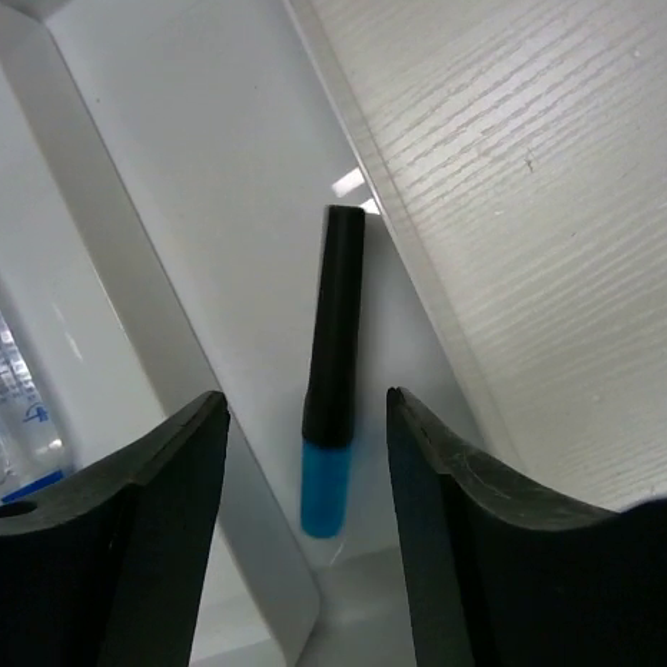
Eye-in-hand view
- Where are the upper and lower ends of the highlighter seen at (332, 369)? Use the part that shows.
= (347, 206) and (317, 537)
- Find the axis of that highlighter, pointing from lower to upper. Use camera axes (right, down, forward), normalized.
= (0.09, -0.99, -0.07)
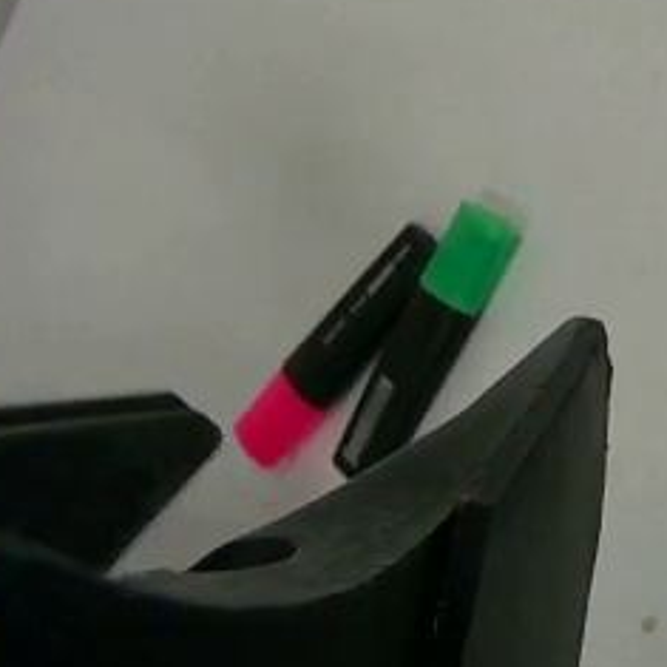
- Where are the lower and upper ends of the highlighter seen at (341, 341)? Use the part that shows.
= (251, 458) and (426, 232)
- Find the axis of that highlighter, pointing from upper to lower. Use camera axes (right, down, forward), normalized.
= (-0.55, 0.75, 0.36)
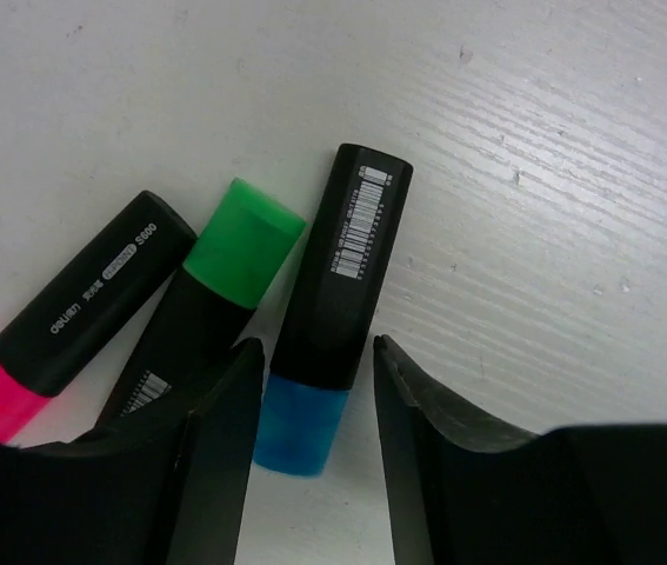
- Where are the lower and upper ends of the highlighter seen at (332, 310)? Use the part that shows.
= (280, 471) and (382, 153)
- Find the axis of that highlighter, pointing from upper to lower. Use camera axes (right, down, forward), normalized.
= (-0.30, 0.95, 0.08)
